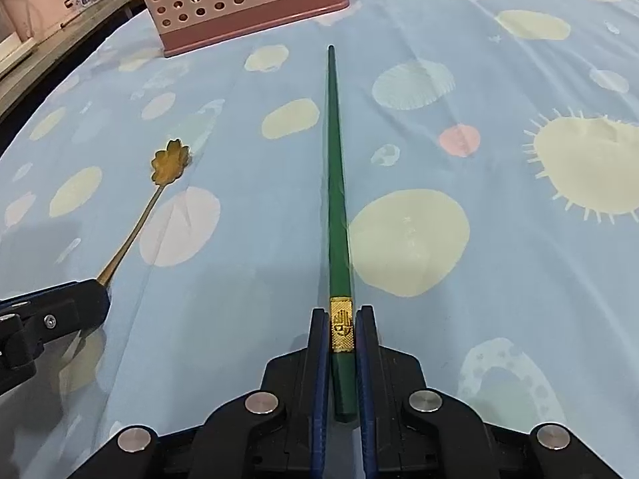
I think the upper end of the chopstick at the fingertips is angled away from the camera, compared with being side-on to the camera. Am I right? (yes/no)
Yes.

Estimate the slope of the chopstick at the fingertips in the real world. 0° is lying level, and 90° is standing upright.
2°.

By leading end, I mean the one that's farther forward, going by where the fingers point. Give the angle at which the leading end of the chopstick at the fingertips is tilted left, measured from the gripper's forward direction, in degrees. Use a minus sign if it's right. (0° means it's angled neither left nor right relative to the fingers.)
3

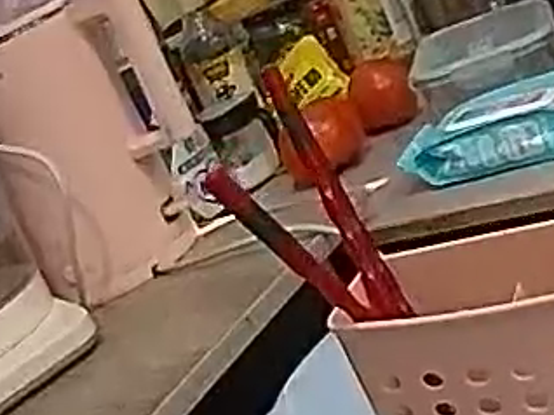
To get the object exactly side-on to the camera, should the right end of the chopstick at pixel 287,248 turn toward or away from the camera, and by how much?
Turn it toward the camera by 25°.

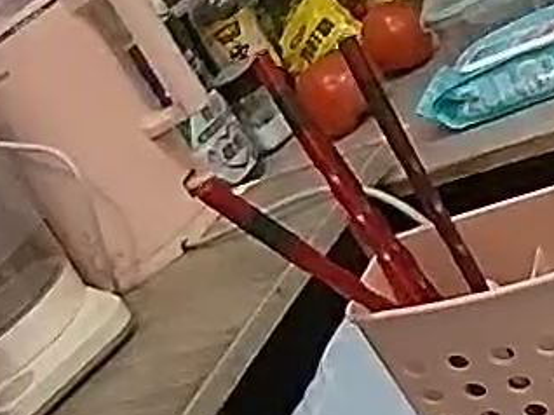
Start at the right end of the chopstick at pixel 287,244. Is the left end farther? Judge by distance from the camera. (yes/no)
No.

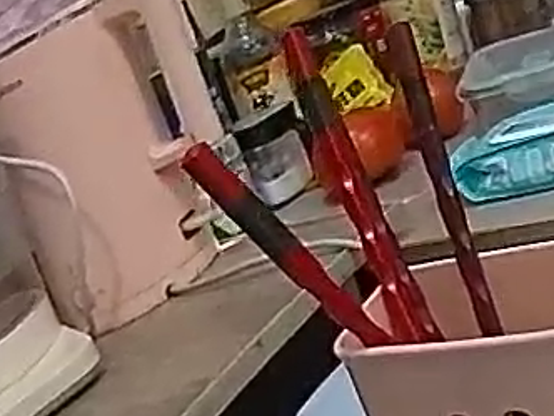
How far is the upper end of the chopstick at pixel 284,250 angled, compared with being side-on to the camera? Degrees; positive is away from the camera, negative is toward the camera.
-23

